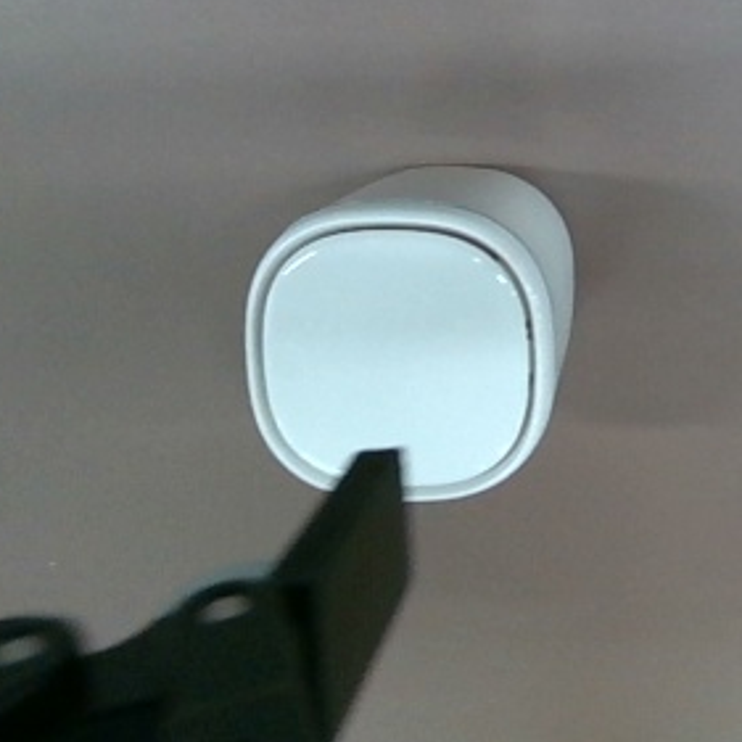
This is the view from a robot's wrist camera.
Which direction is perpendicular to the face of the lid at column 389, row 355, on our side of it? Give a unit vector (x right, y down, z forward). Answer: (-0.30, 0.35, -0.89)
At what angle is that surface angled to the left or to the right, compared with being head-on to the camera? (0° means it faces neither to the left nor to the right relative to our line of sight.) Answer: 18 degrees left.
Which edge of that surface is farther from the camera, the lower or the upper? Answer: Lower.
